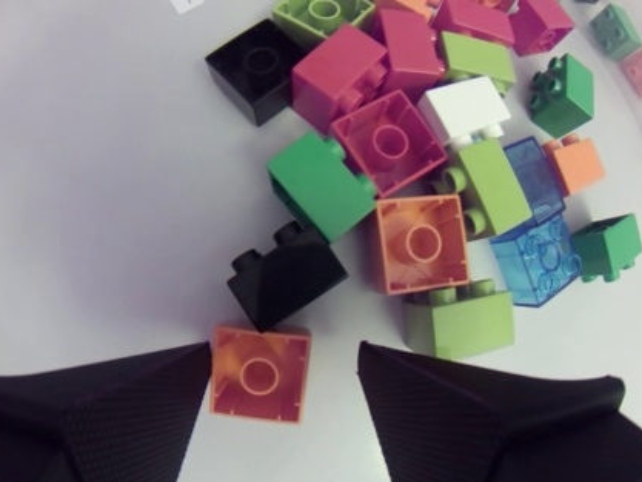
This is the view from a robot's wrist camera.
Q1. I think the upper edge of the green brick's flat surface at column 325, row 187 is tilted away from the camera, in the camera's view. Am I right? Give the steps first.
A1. Normal (right, down, forward): [0.04, -0.09, -1.00]
Result: yes

